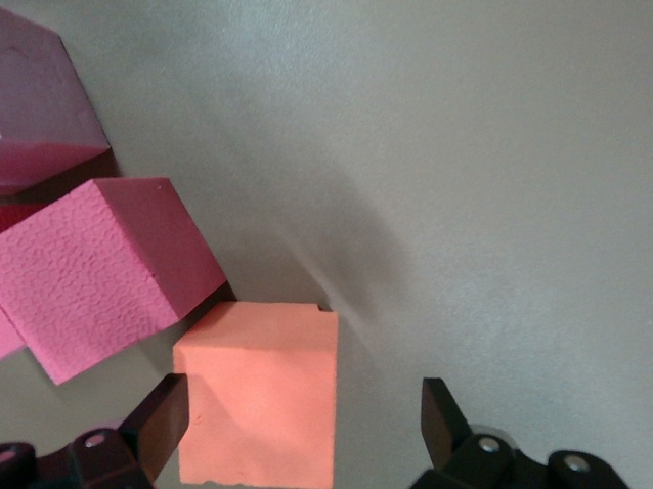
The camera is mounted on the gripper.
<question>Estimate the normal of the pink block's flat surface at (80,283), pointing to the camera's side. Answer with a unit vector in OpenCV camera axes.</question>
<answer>(-0.05, 0.15, -0.99)</answer>
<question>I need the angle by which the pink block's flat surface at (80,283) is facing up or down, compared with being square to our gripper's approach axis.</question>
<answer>down by 4 degrees</answer>
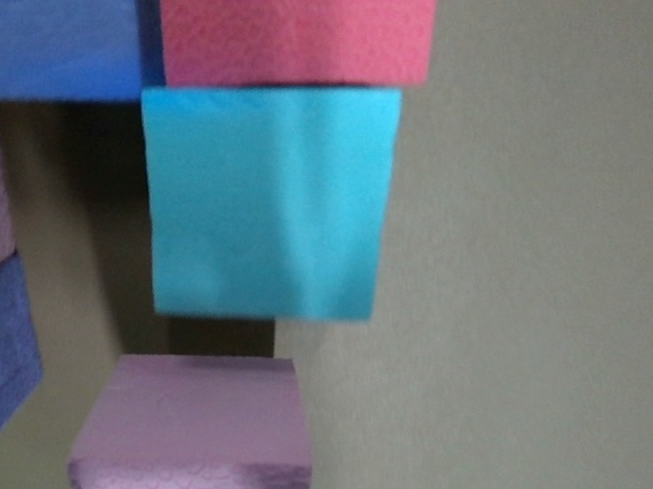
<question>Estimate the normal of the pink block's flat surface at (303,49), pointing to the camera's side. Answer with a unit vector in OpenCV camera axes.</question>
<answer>(0.04, 0.29, -0.96)</answer>
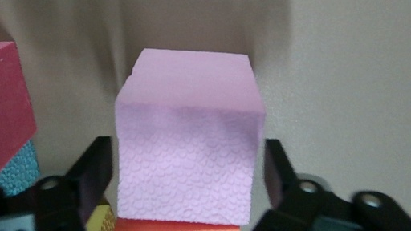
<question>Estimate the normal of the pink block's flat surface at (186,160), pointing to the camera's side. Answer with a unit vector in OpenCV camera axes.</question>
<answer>(-0.01, 0.50, -0.87)</answer>
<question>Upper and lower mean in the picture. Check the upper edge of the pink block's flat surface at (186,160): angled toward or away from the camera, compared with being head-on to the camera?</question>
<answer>toward</answer>
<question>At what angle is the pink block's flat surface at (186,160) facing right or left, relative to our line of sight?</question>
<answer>left by 4 degrees</answer>
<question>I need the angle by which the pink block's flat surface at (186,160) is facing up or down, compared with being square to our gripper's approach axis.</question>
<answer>down by 11 degrees</answer>
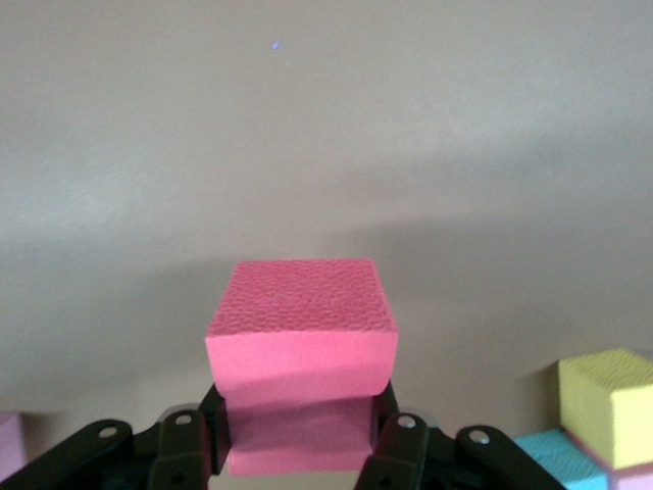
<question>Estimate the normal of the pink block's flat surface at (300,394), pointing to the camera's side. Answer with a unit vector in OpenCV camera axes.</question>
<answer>(0.03, 0.37, -0.93)</answer>
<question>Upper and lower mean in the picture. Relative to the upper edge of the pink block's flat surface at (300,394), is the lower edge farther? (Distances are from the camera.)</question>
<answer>yep</answer>
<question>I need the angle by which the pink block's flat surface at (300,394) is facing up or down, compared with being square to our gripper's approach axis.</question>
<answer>down by 17 degrees</answer>
